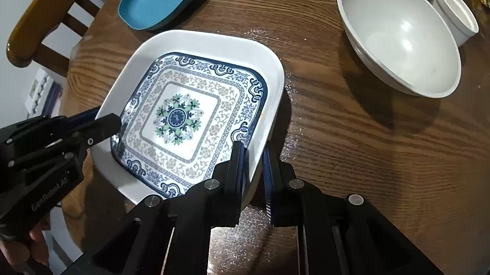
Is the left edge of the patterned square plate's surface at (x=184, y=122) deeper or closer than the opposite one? Deeper
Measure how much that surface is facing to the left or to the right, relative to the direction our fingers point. 8° to the left
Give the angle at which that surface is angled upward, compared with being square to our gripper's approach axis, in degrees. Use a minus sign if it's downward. 37
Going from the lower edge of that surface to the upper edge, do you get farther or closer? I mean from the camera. Farther
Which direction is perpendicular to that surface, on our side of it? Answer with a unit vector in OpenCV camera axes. x=-0.14, y=-0.17, z=-0.98
